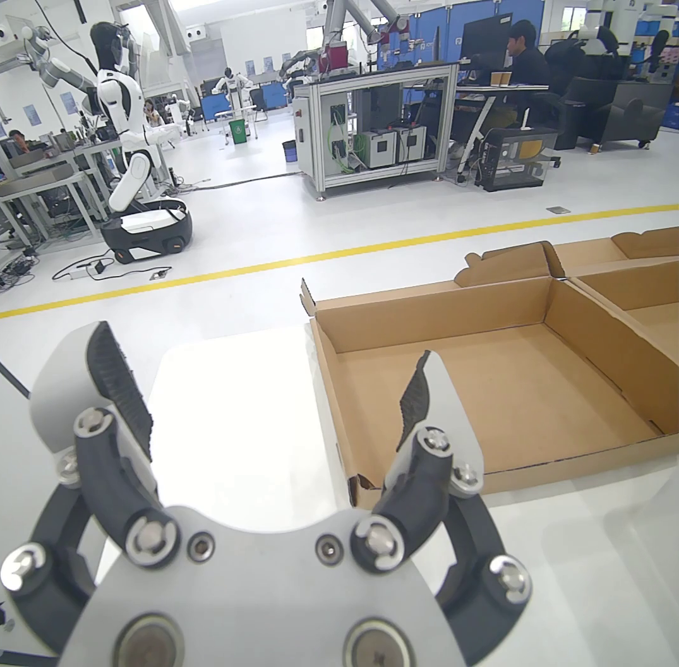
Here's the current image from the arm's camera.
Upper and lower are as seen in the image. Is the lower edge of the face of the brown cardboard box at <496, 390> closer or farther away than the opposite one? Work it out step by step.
Normal (right, down, forward): (-0.02, -0.77, -0.64)
Result: closer

